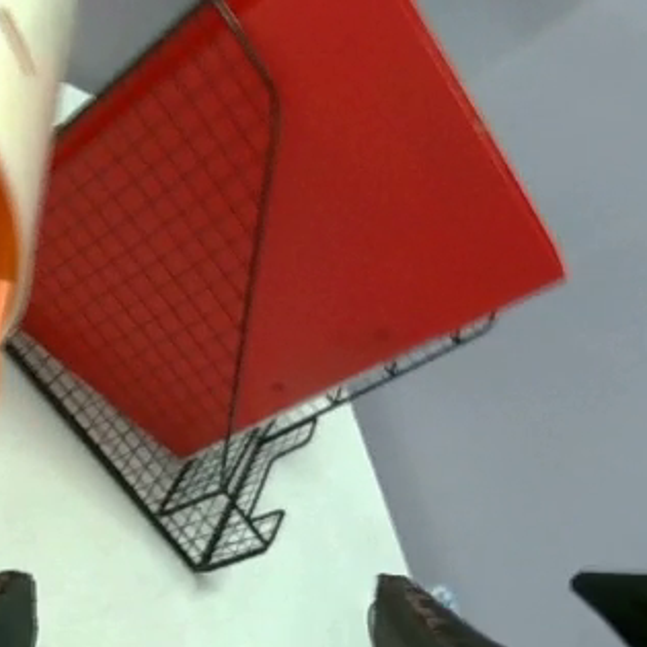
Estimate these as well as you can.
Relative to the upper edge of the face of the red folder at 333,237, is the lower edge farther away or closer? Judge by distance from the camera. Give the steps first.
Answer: Normal (right, down, forward): x=-0.02, y=0.65, z=-0.76
Result: Farther away
